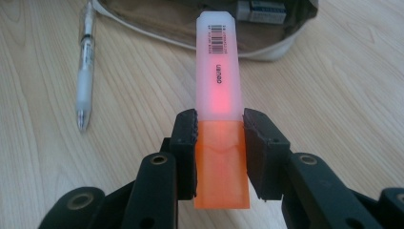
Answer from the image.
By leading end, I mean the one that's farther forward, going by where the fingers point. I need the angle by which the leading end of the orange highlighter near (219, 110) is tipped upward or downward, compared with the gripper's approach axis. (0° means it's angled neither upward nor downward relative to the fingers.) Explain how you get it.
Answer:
Ends: upper (212, 11); lower (225, 208)
Axis, lower to upper (right, down, forward): [-0.02, -0.90, 0.43]
Fingers: [-0.01, -0.31, 0.95]
Result: upward by 47°
